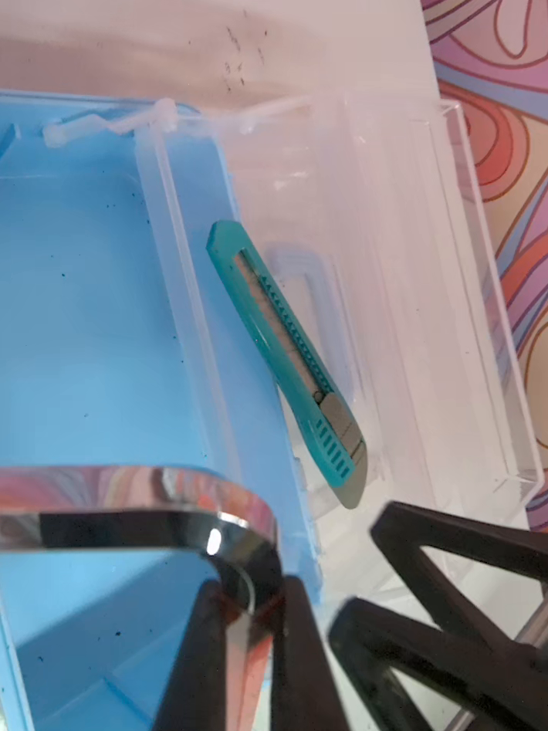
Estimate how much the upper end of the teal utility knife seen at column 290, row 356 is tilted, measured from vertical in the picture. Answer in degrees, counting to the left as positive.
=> 29
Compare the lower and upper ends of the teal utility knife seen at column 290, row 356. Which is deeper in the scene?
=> Lower
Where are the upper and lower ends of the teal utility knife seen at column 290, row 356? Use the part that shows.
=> column 216, row 222 and column 368, row 499
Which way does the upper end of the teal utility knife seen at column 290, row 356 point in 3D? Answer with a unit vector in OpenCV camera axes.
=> (-0.48, -0.81, -0.32)
